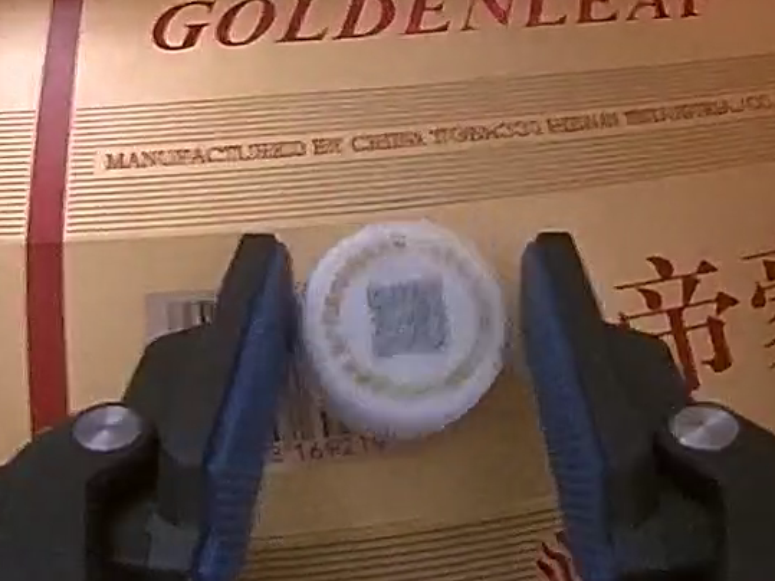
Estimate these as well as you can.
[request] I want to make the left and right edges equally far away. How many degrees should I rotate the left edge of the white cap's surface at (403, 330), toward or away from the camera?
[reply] Turn it 7 degrees away from the camera.
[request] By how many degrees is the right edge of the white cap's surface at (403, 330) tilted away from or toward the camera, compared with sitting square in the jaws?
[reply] 6 degrees away.
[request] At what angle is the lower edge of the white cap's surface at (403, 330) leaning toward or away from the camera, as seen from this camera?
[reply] 11 degrees toward.
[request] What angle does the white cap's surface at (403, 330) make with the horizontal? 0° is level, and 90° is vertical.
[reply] 9 degrees.
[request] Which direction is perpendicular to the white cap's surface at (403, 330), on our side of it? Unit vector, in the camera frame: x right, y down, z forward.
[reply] (0.10, -0.23, -0.97)
